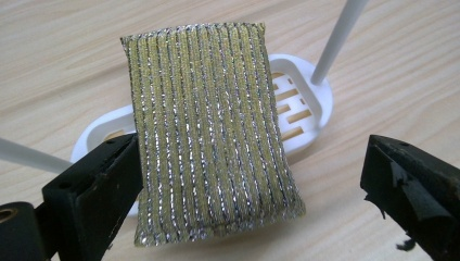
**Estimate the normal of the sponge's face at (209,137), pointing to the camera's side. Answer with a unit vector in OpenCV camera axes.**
(0.00, -0.27, -0.96)

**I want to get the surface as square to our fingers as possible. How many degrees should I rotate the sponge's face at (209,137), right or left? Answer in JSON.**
{"turn": "none", "degrees": 0}

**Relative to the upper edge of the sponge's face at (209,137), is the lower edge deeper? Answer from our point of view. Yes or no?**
no

